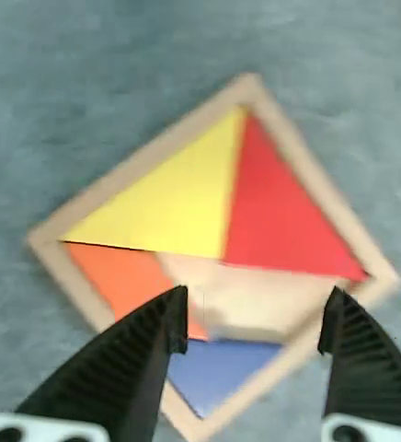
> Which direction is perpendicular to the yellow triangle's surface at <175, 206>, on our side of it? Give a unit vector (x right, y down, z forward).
[0.06, 0.00, -1.00]
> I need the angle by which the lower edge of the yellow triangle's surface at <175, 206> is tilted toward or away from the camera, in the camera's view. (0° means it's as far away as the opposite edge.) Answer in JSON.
{"direction": "toward", "degrees": 2}
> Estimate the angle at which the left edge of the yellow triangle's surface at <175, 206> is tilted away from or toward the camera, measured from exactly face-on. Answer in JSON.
{"direction": "none", "degrees": 0}
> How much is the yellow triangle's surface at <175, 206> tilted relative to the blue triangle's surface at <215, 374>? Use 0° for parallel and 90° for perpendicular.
1°
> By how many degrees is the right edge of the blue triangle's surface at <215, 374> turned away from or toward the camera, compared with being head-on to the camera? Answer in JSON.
{"direction": "away", "degrees": 7}
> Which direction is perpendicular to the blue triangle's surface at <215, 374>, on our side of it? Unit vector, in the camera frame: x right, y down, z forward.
[0.07, 0.00, -1.00]
